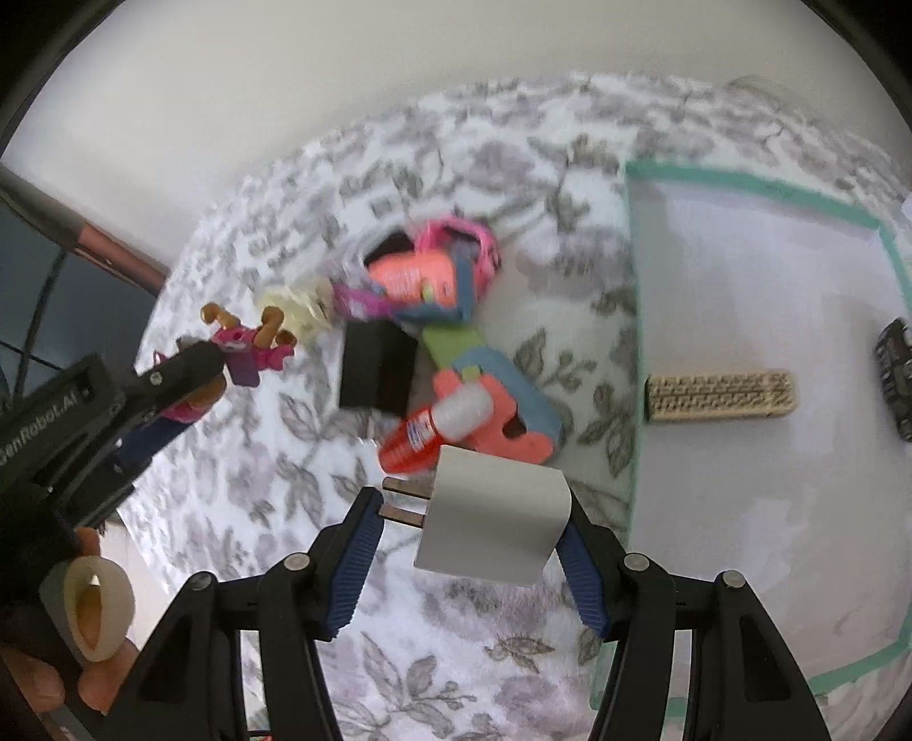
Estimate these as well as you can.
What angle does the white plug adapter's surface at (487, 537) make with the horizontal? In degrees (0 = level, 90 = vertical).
40 degrees
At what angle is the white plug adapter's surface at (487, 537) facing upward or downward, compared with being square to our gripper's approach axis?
downward by 7 degrees
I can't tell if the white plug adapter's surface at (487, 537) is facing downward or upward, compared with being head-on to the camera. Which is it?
downward
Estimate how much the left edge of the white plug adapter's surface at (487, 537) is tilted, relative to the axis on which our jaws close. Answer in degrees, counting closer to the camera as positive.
-6
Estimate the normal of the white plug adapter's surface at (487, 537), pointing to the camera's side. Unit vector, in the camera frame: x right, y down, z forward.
[-0.11, 0.29, -0.95]
